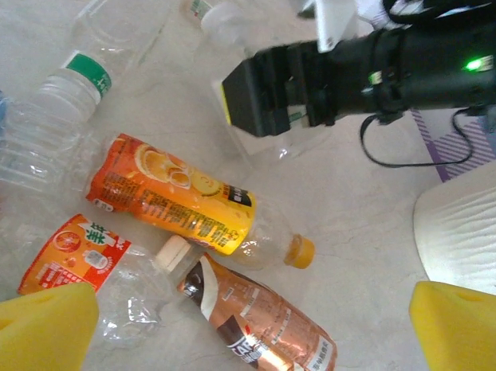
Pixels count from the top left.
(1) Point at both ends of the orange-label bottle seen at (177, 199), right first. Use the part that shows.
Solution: (248, 231) and (100, 164)
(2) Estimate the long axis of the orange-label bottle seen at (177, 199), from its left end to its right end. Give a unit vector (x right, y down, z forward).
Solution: (0.84, 0.42, 0.35)
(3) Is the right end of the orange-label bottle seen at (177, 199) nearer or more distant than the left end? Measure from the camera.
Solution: more distant
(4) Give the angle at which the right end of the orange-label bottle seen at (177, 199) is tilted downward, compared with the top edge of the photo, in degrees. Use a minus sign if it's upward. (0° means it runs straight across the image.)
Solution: 24
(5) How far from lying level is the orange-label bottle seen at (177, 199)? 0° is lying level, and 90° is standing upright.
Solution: 0°
